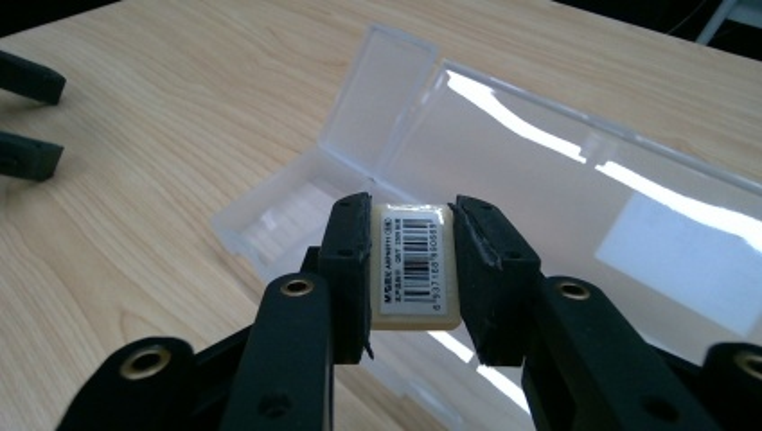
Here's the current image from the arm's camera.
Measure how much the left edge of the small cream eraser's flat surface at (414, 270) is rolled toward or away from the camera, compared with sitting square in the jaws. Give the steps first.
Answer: Normal (right, down, forward): (0.05, -0.48, -0.88)
Line between the fingertips: (1.00, 0.01, 0.01)
Result: toward the camera by 2 degrees
